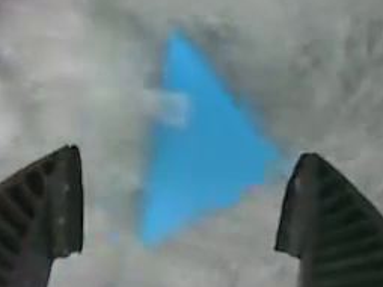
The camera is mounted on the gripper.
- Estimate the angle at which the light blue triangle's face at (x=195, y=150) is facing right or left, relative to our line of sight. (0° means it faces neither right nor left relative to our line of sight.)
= 9 degrees right
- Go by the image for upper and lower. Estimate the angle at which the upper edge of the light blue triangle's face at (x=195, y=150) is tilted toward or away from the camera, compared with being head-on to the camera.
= 30 degrees toward
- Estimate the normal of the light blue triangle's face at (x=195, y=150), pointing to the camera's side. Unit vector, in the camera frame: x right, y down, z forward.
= [0.13, 0.49, -0.86]
